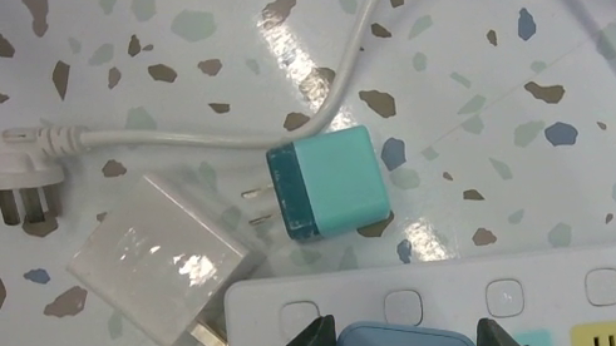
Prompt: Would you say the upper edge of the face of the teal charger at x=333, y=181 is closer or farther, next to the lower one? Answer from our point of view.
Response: Farther

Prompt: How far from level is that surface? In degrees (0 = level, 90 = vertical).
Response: 4 degrees

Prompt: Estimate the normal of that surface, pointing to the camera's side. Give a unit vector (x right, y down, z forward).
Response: x=-0.11, y=-0.29, z=-0.95

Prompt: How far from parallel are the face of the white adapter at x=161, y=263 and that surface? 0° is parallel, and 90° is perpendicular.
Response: 4 degrees

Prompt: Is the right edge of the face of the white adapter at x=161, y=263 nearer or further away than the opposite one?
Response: Nearer

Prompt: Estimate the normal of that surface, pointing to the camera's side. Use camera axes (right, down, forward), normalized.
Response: x=-0.17, y=-0.23, z=-0.96

